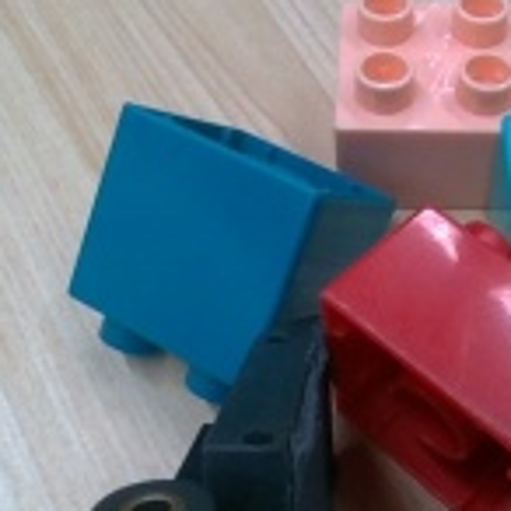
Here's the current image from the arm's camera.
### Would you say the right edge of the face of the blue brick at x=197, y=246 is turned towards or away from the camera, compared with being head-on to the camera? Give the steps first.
Normal (right, down, forward): (-0.47, 0.03, -0.88)
Result: towards the camera

